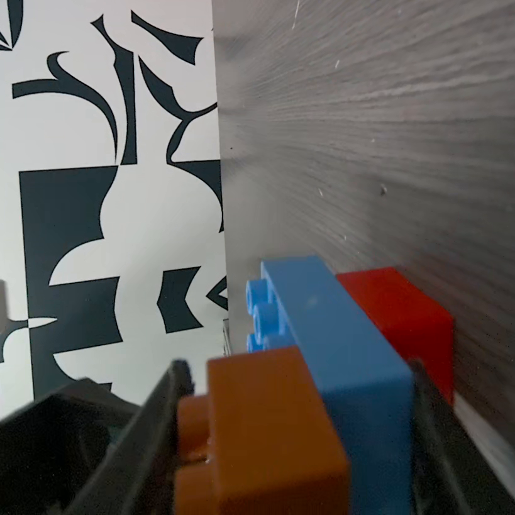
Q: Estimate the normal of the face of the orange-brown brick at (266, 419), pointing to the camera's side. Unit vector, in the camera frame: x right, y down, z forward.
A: (-0.02, -0.91, -0.41)
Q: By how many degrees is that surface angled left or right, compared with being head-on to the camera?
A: left by 2 degrees
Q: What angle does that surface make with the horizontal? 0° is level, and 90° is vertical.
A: 89 degrees
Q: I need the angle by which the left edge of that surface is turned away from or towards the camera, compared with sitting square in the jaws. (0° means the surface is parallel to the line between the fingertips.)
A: 0 degrees
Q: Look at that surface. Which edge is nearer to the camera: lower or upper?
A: lower
